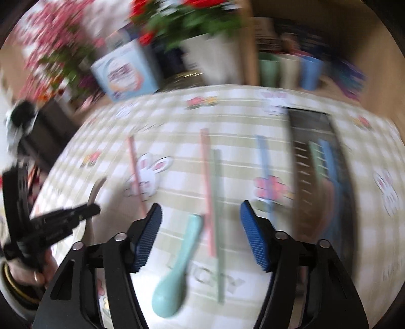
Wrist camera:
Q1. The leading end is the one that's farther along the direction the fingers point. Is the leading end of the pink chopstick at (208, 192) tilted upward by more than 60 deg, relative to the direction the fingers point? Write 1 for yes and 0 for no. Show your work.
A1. Ends: upper (203, 128); lower (211, 256)
Axis, lower to upper (right, down, forward): [-0.04, -0.79, 0.61]
Fingers: [-0.02, -0.23, 0.97]
Result: 0

